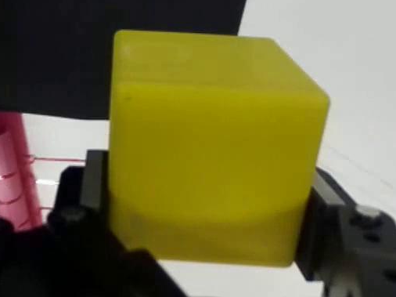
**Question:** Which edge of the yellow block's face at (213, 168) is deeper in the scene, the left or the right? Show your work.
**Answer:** Normal (right, down, forward): (0.11, 0.41, -0.90)
Result: Right

